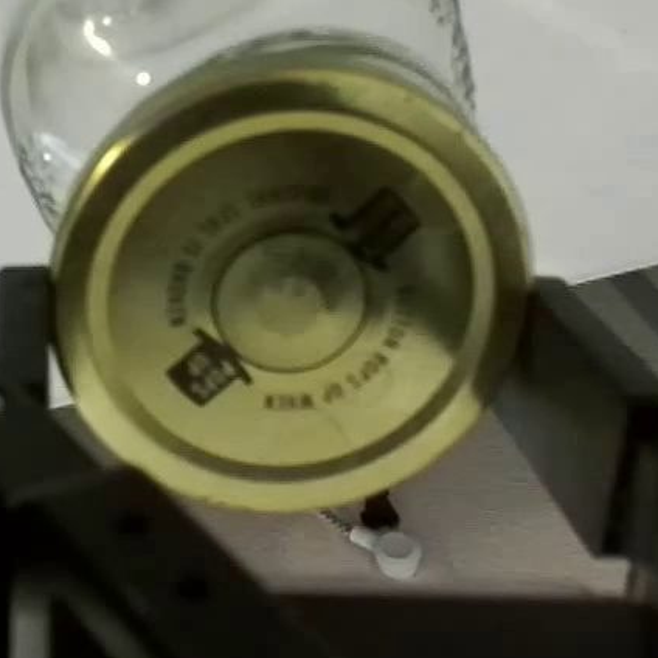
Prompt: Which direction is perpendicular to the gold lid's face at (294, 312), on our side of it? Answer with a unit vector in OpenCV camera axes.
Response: x=0.17, y=0.21, z=-0.96

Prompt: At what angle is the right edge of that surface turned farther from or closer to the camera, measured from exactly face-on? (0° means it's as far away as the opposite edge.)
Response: 8° farther from the camera

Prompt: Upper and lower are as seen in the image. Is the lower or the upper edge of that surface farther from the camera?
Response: The lower edge

